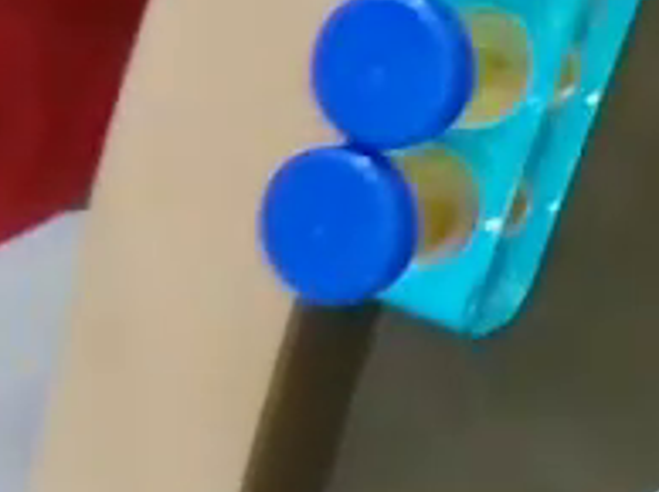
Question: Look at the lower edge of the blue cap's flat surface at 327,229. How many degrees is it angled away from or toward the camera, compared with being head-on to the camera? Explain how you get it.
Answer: Normal (right, down, forward): x=-0.36, y=0.13, z=-0.92
Result: Away by 7°

